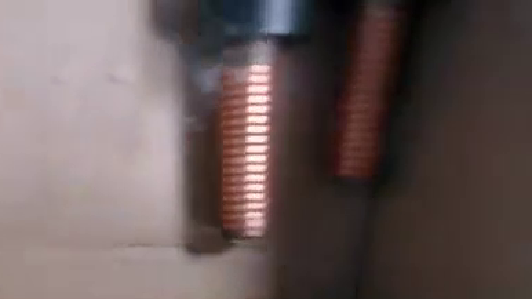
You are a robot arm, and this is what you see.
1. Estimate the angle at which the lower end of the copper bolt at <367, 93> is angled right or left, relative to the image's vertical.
9 deg left
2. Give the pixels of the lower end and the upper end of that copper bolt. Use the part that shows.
<352, 179> and <382, 0>
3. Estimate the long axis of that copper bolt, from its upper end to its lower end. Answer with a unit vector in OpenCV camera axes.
x=-0.08, y=1.00, z=0.02
